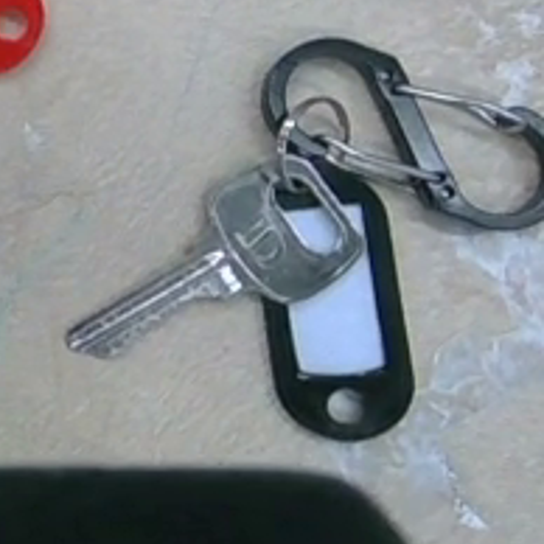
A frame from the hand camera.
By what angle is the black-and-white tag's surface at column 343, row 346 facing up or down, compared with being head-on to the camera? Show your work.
Normal (right, down, forward): [0.19, 0.02, -0.98]
Result: down by 4°
